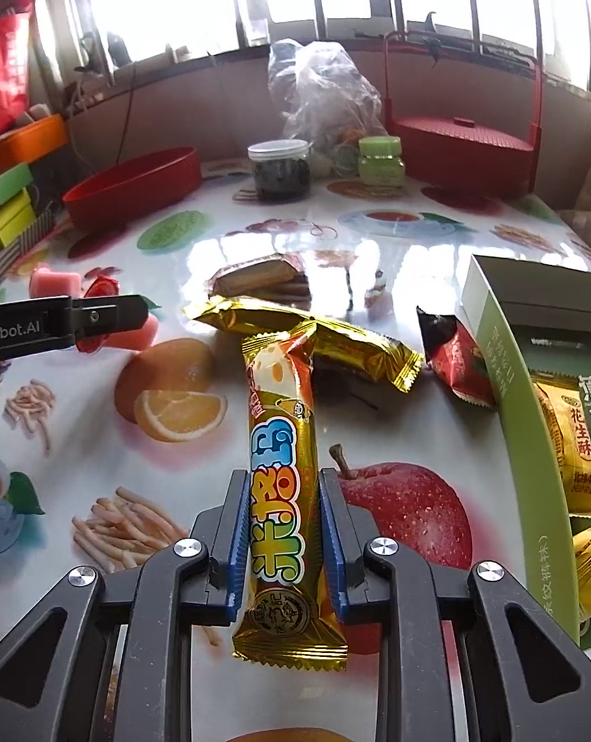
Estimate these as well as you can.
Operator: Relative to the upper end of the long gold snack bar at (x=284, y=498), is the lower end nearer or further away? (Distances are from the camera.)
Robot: nearer
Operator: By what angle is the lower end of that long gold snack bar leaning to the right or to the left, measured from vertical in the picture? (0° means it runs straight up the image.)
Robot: 2 deg right
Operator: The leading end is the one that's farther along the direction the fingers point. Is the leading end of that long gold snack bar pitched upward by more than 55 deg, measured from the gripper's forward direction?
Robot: nope
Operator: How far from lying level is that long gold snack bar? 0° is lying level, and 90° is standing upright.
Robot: 6 deg
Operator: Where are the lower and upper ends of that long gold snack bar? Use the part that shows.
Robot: (x=289, y=672) and (x=279, y=321)
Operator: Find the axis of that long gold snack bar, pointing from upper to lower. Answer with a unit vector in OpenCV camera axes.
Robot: x=0.05, y=0.80, z=-0.59
